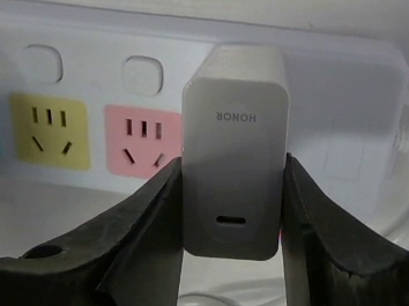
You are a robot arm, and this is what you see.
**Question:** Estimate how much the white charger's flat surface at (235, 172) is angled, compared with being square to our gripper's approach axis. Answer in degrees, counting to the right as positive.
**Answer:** -2

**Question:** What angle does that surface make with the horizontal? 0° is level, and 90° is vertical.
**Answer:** 8°

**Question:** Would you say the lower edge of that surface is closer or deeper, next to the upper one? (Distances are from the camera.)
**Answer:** deeper

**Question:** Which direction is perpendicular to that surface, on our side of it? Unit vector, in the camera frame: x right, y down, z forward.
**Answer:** (-0.14, 0.37, -0.92)

